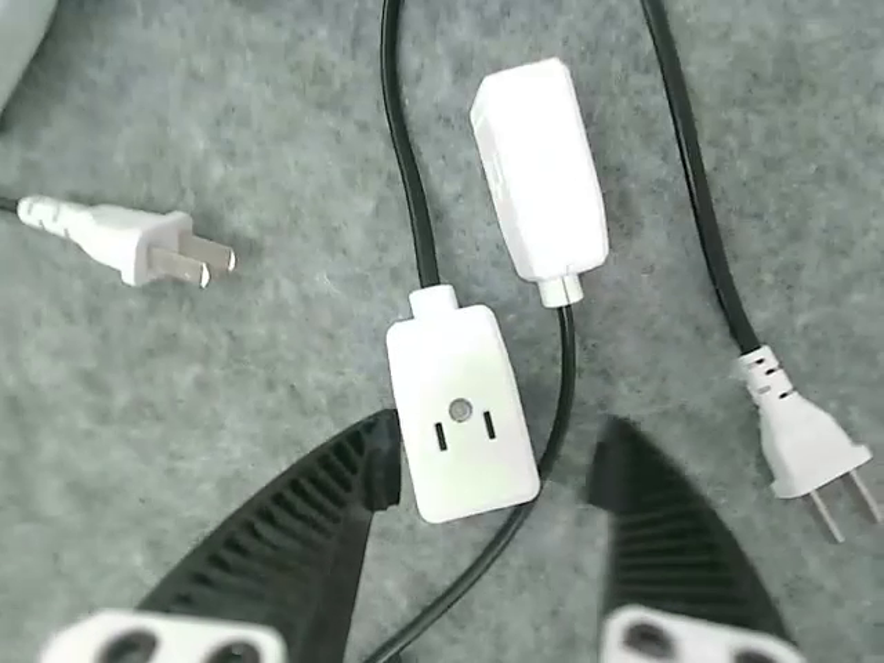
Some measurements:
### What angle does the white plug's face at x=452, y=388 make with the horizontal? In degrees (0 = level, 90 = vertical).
13°

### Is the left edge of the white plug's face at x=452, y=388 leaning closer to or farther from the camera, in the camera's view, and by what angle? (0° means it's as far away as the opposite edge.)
1° closer

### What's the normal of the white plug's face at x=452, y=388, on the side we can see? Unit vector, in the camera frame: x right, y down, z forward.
x=0.00, y=-0.20, z=-0.98

